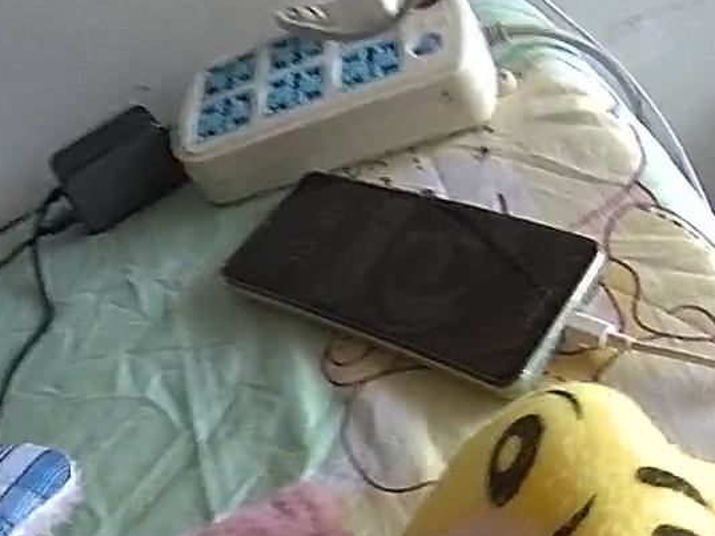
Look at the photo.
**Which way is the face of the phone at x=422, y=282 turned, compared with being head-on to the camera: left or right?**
Left

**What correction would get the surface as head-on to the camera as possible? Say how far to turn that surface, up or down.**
Turn it down by 47 degrees

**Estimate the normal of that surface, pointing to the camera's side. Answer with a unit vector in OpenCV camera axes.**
[-0.37, -0.70, -0.62]

